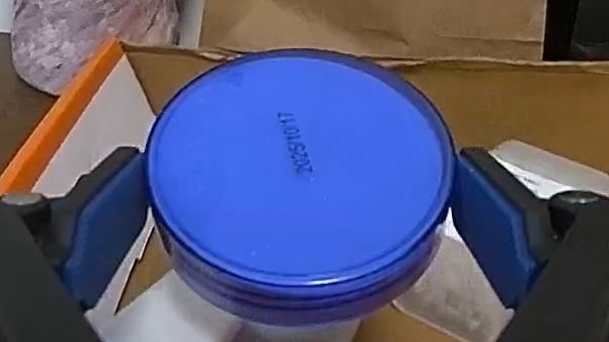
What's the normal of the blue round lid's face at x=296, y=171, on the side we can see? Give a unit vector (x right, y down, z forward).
x=0.00, y=-0.61, z=-0.79
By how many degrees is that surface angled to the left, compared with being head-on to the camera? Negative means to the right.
0
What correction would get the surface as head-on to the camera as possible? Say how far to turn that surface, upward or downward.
turn it down by 38°
